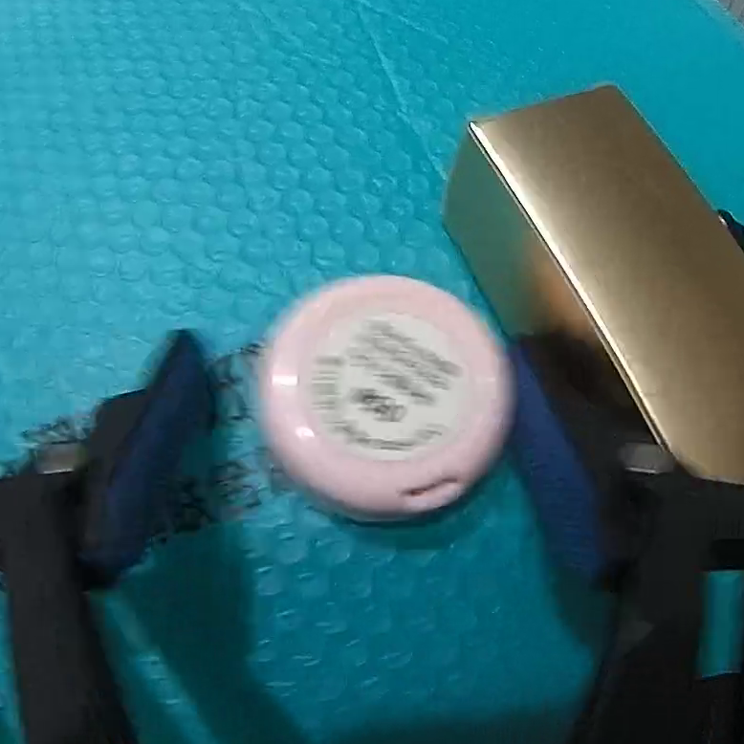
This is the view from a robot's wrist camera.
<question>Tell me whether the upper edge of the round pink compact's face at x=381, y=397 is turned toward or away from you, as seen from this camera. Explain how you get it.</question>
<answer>Normal (right, down, forward): [0.11, -0.37, -0.92]
Result: Away from me.</answer>
